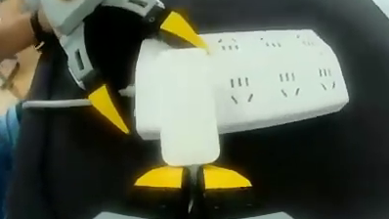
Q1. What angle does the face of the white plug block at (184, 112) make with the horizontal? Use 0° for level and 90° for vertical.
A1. 19 degrees

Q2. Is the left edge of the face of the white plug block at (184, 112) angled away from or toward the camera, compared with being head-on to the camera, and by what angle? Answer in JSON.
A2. {"direction": "away", "degrees": 5}

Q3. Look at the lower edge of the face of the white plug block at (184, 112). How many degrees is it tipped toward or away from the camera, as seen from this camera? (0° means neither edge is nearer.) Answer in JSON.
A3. {"direction": "toward", "degrees": 8}

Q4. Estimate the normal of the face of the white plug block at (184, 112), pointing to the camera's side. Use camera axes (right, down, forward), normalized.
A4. x=-0.05, y=-0.15, z=-0.99

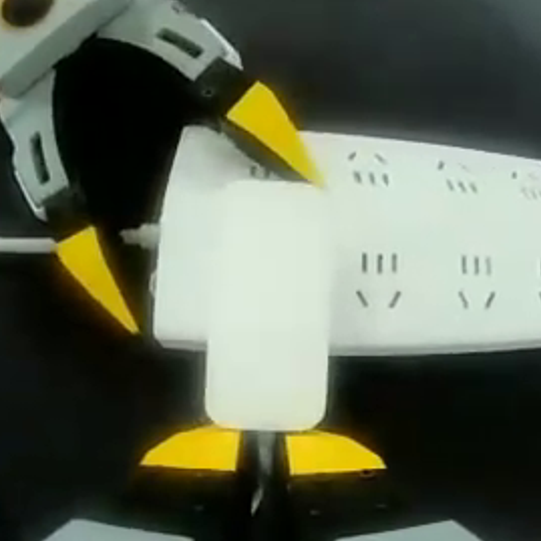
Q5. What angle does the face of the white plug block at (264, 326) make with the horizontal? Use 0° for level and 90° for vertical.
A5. 13 degrees

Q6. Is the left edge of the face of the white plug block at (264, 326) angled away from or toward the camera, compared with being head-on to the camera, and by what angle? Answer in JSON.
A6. {"direction": "away", "degrees": 2}

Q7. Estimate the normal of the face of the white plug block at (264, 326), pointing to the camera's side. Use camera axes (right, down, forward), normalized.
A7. x=-0.02, y=-0.13, z=-0.99

